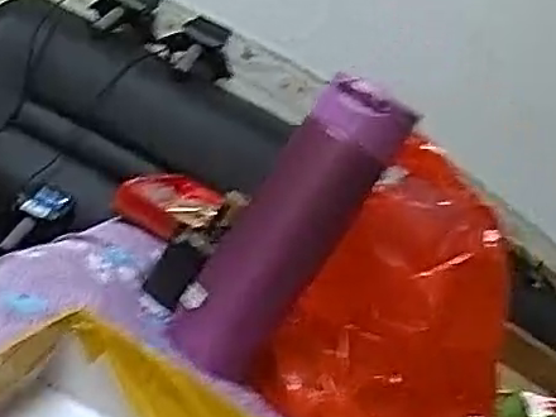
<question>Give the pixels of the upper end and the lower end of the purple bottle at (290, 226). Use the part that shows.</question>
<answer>(375, 86) and (203, 368)</answer>
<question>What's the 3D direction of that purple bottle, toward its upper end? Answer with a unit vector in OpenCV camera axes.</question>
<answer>[0.52, -0.86, 0.00]</answer>
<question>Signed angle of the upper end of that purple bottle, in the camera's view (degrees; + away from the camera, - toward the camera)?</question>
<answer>-1</answer>
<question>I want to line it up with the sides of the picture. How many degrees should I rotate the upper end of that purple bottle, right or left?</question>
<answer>turn it 31 deg left</answer>
